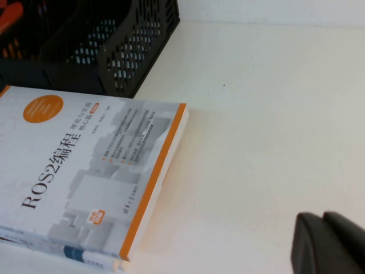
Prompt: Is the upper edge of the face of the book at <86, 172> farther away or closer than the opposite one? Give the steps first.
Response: Normal (right, down, forward): (-0.15, -0.65, -0.74)
Result: farther away

